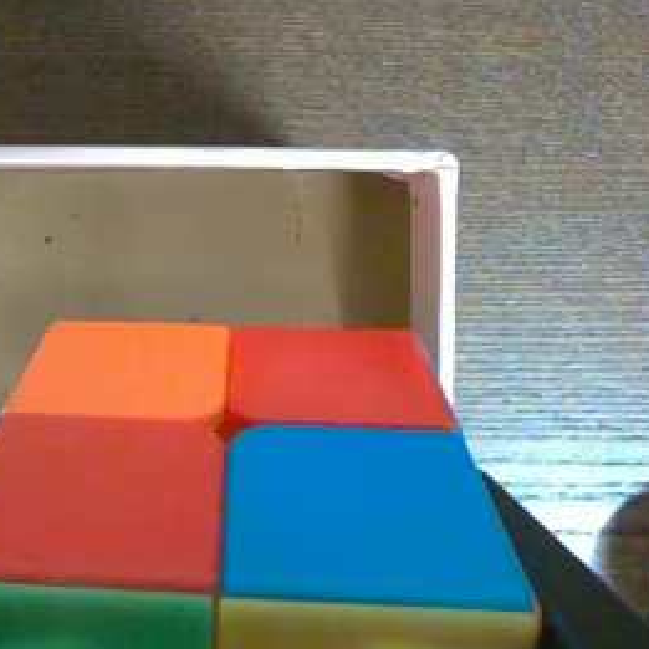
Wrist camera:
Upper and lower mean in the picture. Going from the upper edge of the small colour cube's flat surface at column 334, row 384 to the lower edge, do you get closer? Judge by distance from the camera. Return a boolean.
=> True
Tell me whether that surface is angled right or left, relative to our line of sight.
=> Right.
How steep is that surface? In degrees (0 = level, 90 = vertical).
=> 72 degrees.
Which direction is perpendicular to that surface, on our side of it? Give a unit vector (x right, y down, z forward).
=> [0.11, -0.88, -0.47]
